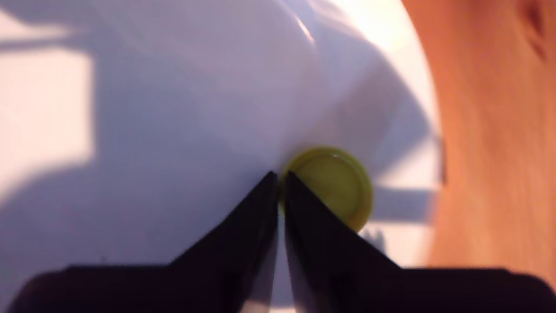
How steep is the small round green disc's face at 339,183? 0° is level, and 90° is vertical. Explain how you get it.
Normal (right, down, forward): (0.22, -0.02, -0.98)
Up: (0.32, 0.10, -0.94)
Result: 9 degrees
